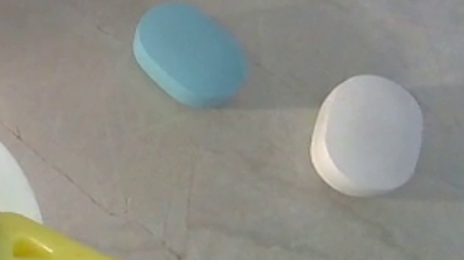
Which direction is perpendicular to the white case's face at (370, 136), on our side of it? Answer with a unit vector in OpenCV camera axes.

(0.27, -0.30, -0.91)

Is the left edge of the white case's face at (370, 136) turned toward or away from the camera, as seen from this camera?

Toward.

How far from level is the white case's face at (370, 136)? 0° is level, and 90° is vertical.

2 degrees.

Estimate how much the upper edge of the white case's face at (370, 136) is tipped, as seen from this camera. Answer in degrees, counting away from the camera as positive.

20

